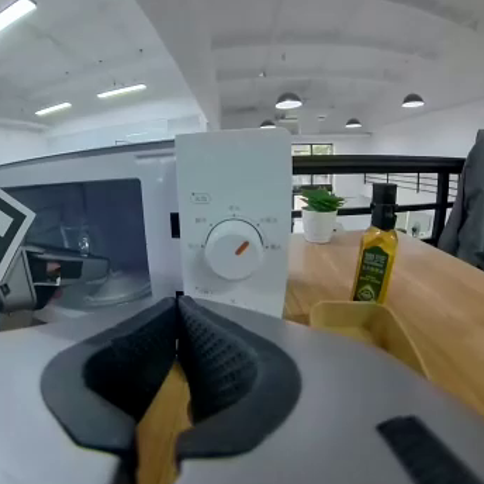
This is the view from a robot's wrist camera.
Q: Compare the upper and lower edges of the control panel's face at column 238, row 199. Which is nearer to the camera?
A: upper
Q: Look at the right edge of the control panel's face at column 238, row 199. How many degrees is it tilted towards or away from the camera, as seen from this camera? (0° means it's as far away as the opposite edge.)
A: 0°
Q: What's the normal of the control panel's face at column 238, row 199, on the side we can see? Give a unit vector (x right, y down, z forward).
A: [0.00, 0.38, -0.93]
